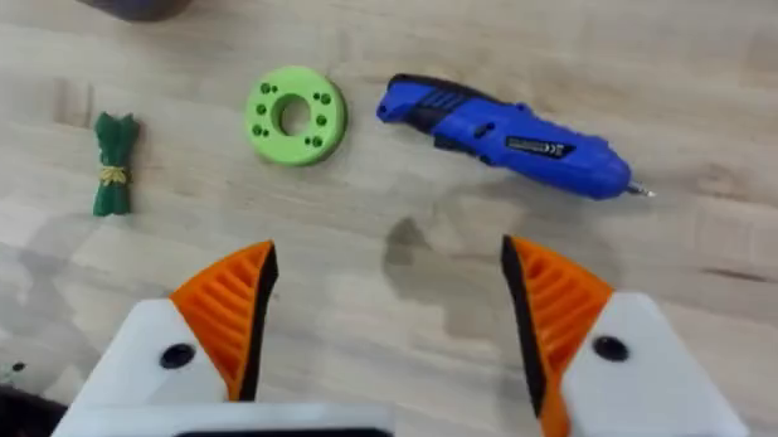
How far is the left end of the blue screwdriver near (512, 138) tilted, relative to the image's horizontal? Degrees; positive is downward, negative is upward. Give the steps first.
Ends: left (385, 86); right (652, 195)
Result: -22
